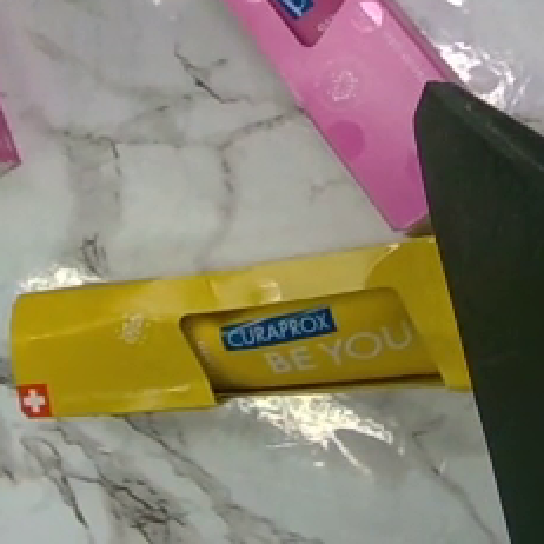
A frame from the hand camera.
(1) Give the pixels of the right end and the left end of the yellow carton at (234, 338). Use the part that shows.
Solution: (454, 306) and (13, 369)
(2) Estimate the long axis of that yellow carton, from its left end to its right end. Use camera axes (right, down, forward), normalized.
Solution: x=0.96, y=-0.16, z=-0.22
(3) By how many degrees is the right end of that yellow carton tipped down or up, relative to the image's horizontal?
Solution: 8 degrees up
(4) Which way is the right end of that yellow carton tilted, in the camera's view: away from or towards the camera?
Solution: towards
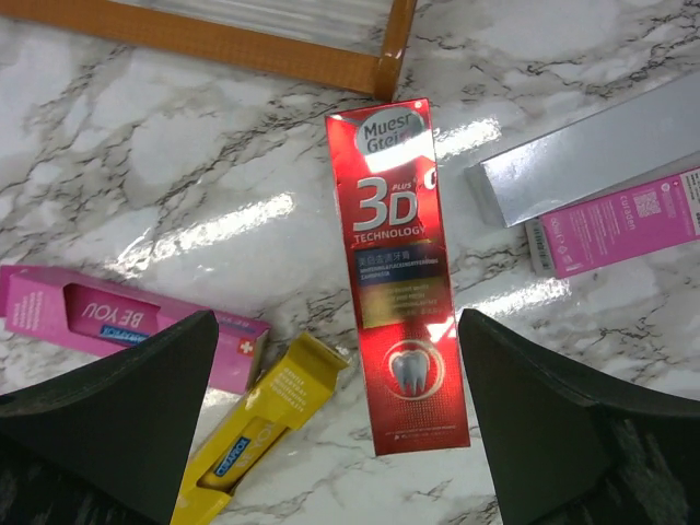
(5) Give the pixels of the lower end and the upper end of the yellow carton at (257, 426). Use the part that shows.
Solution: (169, 522) and (330, 347)
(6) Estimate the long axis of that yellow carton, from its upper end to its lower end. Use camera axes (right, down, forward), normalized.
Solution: x=-0.66, y=0.74, z=0.13
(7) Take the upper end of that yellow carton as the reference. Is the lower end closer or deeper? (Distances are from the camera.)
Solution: deeper
